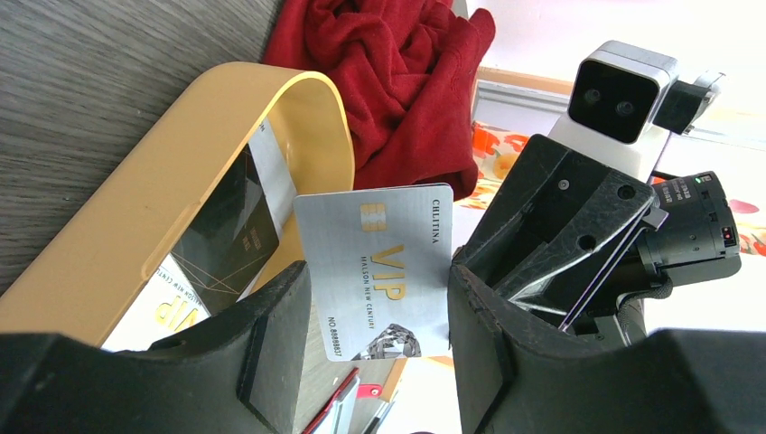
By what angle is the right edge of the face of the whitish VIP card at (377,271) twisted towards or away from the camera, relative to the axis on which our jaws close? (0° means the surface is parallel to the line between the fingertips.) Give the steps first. Normal (right, down, forward): (-0.01, 0.52, -0.86)
Line between the fingertips: (1.00, 0.00, 0.00)
Result: Towards the camera by 1 degree
